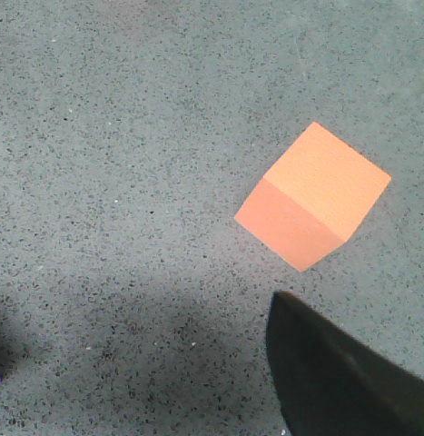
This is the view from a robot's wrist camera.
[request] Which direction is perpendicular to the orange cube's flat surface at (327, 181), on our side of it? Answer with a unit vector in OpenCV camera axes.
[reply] x=0.26, y=-0.40, z=-0.88
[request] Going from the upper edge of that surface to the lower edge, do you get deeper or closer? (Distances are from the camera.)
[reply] closer
